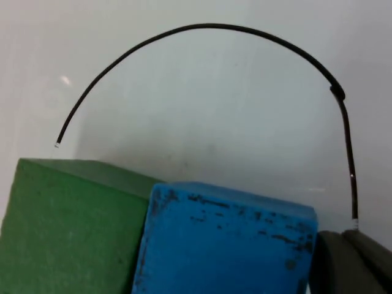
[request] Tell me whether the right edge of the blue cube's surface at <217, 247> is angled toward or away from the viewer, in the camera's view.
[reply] Toward.
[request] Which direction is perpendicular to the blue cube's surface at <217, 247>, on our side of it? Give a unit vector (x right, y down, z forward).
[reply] x=-0.26, y=-0.09, z=-0.96
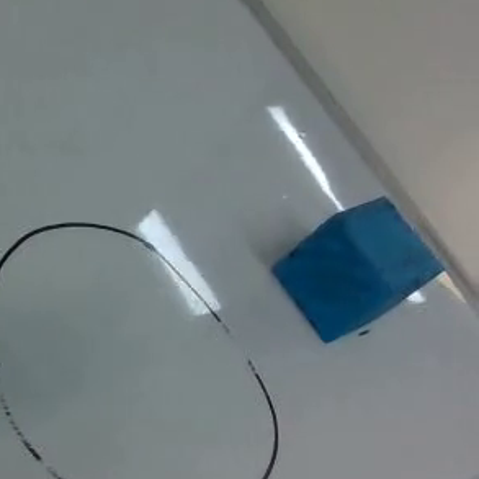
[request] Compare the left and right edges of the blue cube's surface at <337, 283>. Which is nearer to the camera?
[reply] Right.
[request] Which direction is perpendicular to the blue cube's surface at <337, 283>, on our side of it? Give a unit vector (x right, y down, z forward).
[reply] x=-0.58, y=0.20, z=-0.79
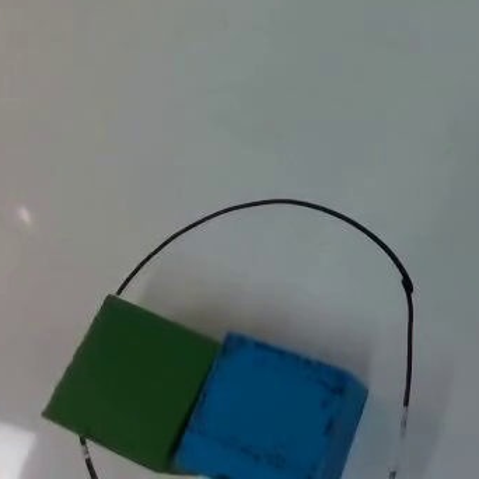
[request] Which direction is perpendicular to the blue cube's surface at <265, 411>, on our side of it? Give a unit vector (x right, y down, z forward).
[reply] x=-0.27, y=-0.31, z=-0.91
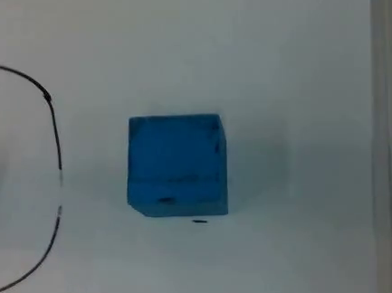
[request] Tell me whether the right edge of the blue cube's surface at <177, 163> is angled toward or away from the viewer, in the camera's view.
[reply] Toward.
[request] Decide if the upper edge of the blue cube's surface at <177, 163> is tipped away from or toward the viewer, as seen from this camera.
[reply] Away.
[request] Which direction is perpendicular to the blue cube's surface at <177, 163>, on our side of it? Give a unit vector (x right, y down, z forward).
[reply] x=-0.15, y=-0.32, z=-0.93
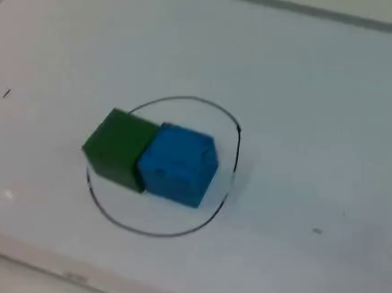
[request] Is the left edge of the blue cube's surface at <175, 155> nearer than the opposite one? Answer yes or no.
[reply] No.
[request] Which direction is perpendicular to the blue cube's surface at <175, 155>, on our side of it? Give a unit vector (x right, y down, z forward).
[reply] x=-0.13, y=-0.54, z=-0.83
